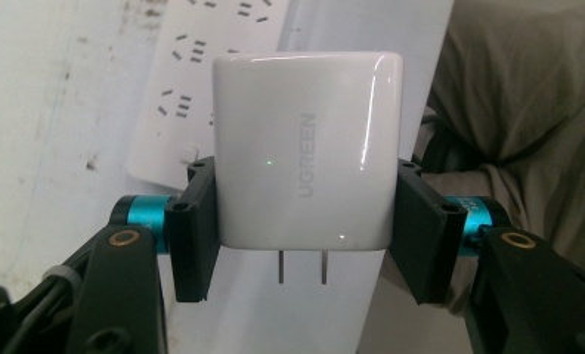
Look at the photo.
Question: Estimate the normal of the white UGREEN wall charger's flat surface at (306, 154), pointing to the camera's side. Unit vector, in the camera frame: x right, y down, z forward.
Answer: x=0.05, y=0.21, z=-0.98

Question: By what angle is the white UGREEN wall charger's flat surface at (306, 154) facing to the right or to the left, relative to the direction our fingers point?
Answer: 1° left

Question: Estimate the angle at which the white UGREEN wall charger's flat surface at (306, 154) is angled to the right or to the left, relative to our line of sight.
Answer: 5° right

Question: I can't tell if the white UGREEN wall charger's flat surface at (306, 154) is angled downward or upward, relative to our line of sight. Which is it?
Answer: down

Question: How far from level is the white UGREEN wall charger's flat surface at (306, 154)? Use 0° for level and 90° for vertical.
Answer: 10°

